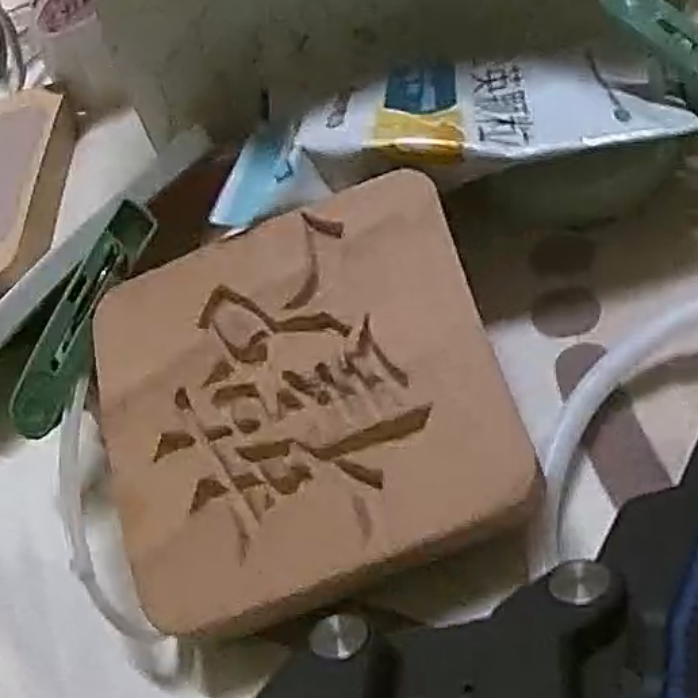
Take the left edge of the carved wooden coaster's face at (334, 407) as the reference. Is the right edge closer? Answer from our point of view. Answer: Yes
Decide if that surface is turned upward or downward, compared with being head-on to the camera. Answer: Up
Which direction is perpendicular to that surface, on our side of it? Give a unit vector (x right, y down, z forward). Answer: (-0.33, -0.40, -0.85)
